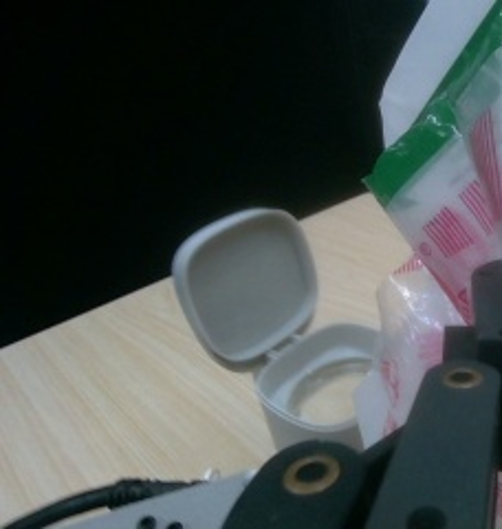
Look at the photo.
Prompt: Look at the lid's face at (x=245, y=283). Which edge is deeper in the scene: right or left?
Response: the right edge

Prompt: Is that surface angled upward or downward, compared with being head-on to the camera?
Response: downward

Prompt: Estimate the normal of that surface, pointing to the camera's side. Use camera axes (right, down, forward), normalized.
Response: (0.60, 0.20, -0.77)

